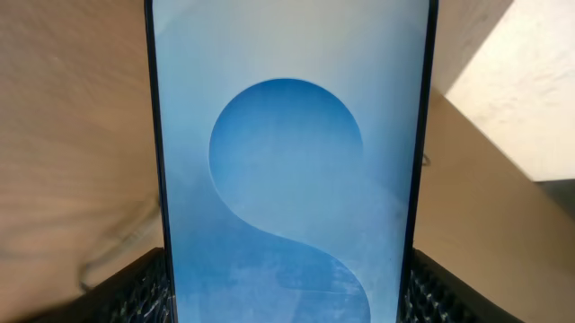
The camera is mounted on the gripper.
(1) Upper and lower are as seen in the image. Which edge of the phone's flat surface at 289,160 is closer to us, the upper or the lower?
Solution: the upper edge
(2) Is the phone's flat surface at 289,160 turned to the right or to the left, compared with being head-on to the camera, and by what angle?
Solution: 0°
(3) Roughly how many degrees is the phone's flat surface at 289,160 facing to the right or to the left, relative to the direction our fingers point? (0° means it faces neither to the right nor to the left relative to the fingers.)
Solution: 0°
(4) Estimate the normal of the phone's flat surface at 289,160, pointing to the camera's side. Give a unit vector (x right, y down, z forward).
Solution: [-0.02, 0.19, -0.98]
